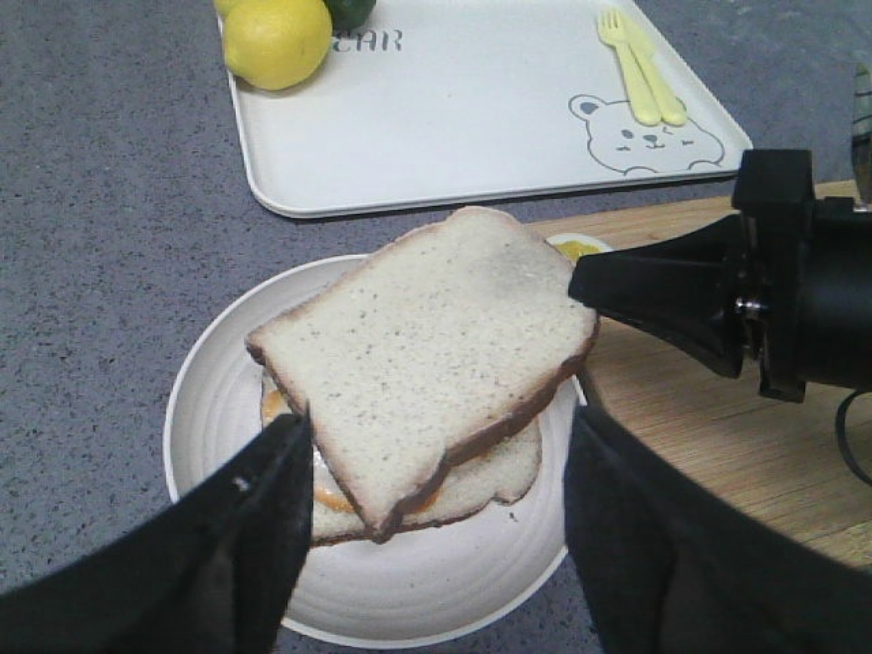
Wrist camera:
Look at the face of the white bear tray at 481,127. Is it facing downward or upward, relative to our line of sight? Up
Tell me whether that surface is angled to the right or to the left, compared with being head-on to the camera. Right
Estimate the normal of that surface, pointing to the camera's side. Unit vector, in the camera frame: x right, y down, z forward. [0.14, -0.57, -0.81]
